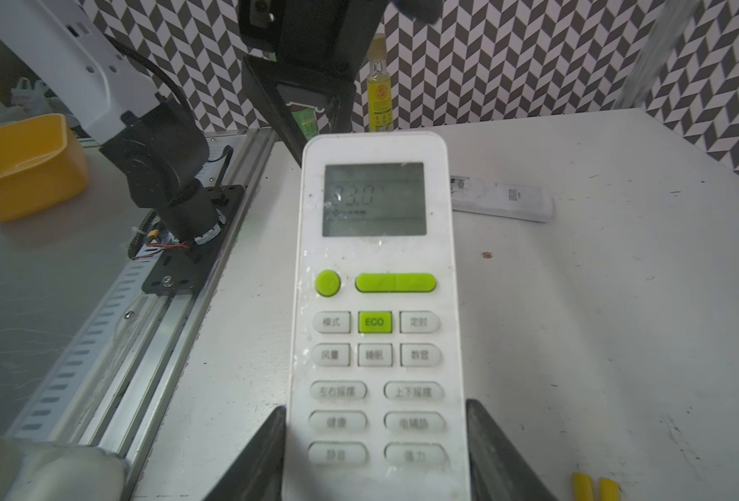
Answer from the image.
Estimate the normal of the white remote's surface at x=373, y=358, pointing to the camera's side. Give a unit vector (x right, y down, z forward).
x=-0.02, y=-0.30, z=-0.95
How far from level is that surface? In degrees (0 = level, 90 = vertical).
28 degrees
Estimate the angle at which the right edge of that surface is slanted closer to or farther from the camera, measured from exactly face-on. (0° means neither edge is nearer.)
0 degrees
